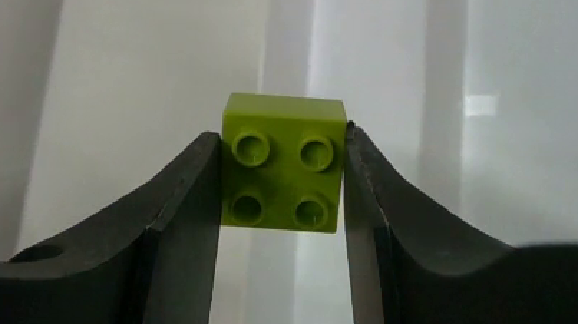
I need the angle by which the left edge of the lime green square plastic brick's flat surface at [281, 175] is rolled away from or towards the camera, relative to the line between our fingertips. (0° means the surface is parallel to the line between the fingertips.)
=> Away from the camera by 2°.
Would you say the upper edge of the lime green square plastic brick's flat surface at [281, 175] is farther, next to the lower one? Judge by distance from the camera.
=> No.
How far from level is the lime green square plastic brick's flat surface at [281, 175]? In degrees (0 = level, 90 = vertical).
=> 49°.
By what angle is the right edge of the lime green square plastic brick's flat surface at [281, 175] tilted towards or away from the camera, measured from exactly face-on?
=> Towards the camera by 4°.
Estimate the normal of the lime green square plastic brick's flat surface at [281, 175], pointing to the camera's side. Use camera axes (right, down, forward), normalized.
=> [-0.06, 0.34, -0.94]
